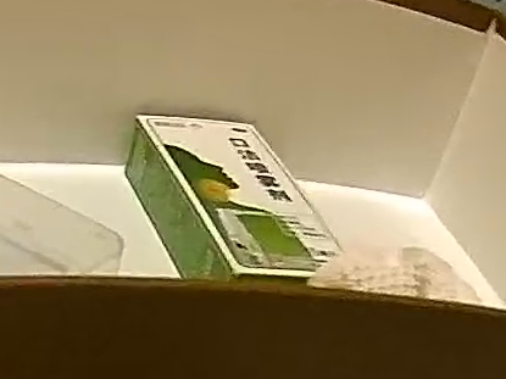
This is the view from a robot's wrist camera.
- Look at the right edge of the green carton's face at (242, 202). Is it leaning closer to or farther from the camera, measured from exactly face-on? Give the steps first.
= Normal (right, down, forward): (0.26, -0.84, -0.48)
Result: Farther from the camera
